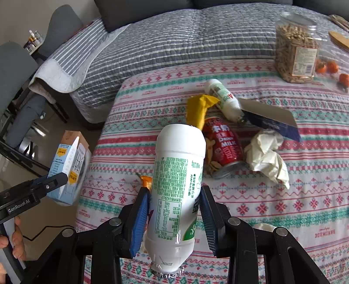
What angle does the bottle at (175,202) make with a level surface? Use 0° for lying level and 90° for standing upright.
17 deg
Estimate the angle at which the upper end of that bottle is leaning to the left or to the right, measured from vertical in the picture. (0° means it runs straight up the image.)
8 deg to the right
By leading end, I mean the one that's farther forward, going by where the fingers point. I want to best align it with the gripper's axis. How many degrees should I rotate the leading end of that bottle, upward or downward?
turn it 67 deg downward
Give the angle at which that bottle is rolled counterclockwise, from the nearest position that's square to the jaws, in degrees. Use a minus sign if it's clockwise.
-8
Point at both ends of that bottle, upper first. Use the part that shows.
(185,124) and (164,278)
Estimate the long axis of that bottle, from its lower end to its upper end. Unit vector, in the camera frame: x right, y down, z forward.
x=0.13, y=-0.98, z=0.17
